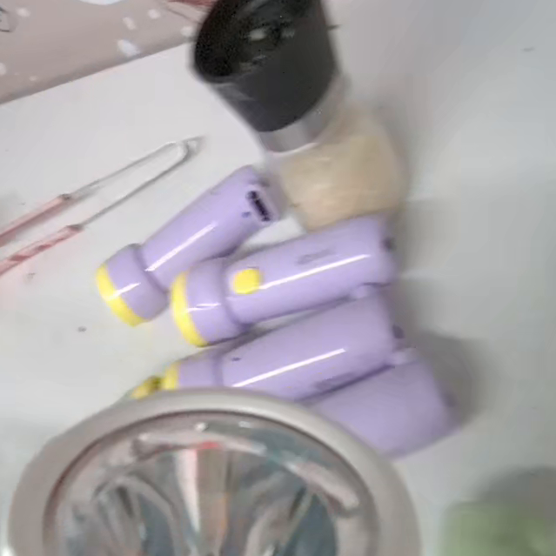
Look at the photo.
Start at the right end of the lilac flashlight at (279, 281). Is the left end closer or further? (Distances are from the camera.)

Further.

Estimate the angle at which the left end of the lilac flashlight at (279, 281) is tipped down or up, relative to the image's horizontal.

Down by 19°.

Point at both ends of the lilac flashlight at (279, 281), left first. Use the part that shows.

(174, 317) and (392, 243)

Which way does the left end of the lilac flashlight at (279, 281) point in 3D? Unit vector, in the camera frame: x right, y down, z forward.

(-0.90, 0.28, 0.34)

